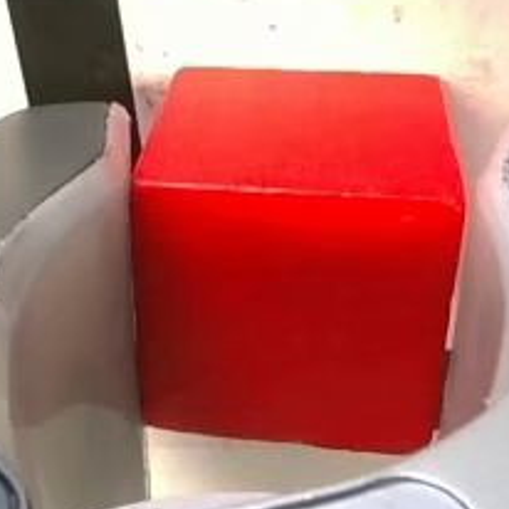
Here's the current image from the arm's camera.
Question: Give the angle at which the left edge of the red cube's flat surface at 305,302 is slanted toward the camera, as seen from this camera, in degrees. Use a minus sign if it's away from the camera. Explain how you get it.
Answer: Normal (right, down, forward): (-0.14, 0.46, -0.88)
Result: -6

